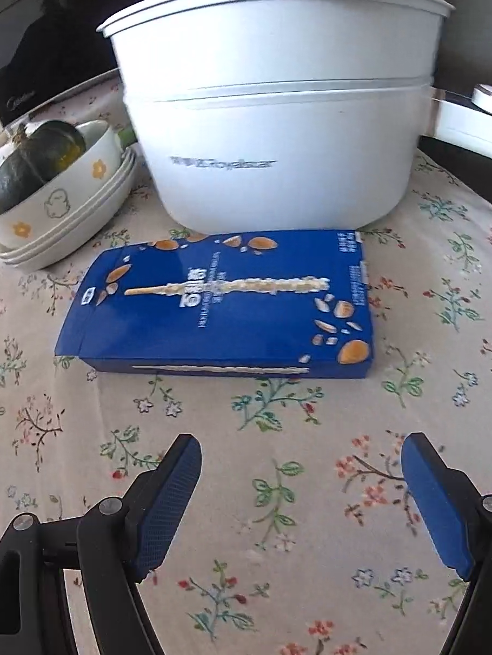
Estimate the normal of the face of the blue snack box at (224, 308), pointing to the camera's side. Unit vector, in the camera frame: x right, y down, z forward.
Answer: (-0.16, -0.52, -0.84)
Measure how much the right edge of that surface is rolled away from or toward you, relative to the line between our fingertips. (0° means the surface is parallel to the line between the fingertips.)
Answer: Toward me by 1 degree.
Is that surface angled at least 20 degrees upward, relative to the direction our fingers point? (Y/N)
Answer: Y
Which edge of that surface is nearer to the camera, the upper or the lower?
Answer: The lower edge.
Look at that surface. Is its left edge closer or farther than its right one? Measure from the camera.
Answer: Farther.
